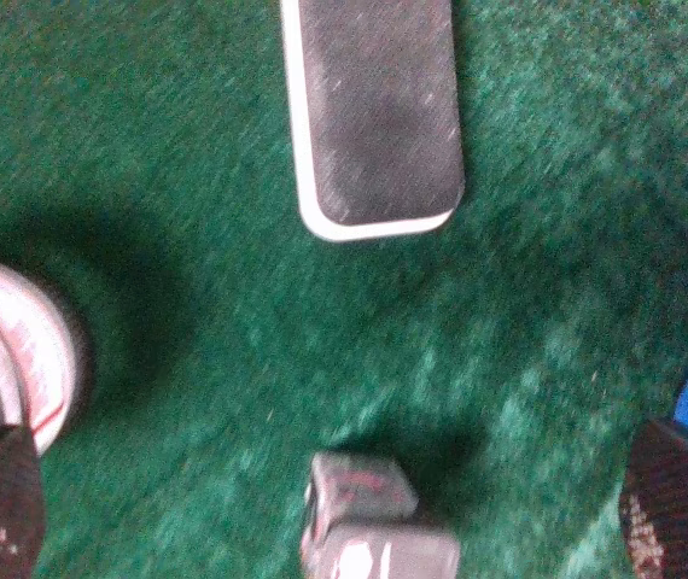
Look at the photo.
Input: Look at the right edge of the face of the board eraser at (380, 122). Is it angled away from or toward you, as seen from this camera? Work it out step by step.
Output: Normal (right, down, forward): (0.21, 0.11, -0.97)
Result: Away from me.
